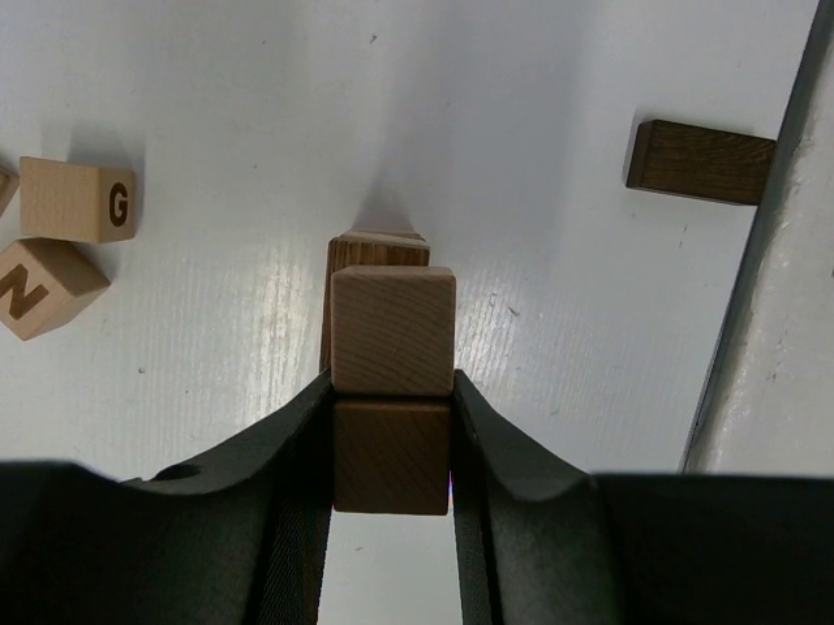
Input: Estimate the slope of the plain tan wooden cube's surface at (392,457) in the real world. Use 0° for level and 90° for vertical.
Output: 7°.
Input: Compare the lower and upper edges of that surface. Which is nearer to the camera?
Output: Upper.
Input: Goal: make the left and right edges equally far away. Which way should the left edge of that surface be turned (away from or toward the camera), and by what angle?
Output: Turn it toward the camera by 4°.
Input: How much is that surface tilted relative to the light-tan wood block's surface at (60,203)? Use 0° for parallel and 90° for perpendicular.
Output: 8°.
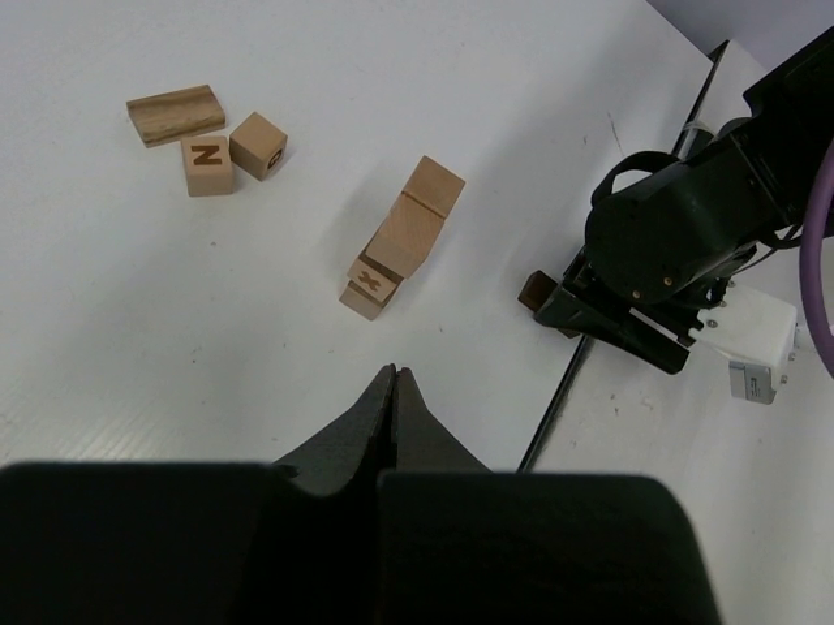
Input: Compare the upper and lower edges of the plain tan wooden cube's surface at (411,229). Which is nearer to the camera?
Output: Lower.
